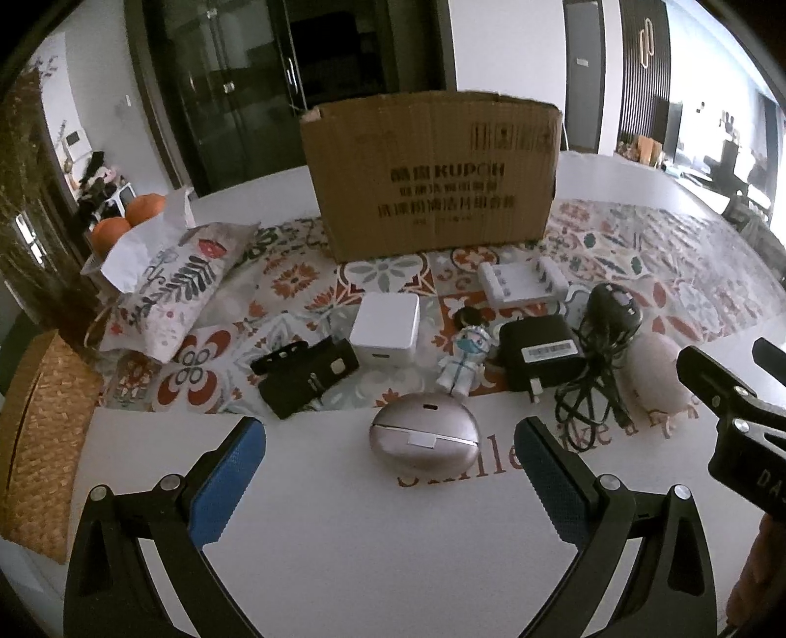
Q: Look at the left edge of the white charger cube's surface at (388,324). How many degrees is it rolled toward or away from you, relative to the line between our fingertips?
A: 8° away
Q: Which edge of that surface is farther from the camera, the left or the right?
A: left
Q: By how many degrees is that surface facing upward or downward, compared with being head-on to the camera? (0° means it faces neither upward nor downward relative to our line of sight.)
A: 42° up
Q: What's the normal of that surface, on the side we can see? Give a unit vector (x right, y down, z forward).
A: (-0.11, -0.67, -0.73)
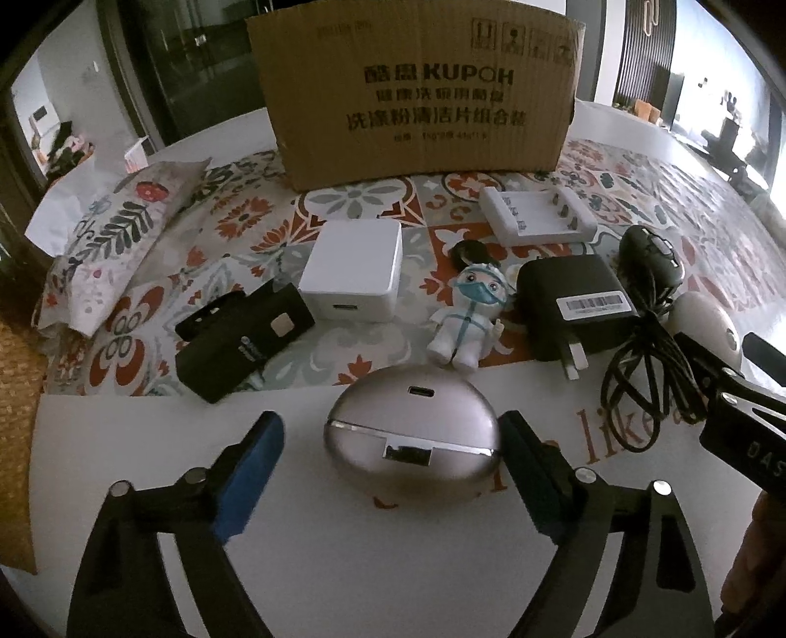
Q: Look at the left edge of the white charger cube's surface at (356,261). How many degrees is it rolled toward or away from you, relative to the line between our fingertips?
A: 5° away
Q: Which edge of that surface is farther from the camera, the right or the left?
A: left
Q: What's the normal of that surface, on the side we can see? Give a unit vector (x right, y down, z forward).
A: (-0.07, -0.55, -0.83)
